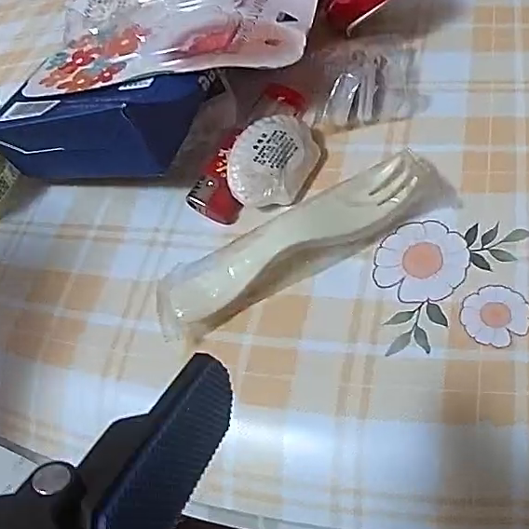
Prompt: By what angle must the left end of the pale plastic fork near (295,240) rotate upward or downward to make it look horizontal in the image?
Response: Turn it up by 28 deg.

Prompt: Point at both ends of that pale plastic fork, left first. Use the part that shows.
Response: (156,316) and (436,166)

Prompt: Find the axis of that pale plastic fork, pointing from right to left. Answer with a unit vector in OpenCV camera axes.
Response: [-0.88, 0.47, 0.04]

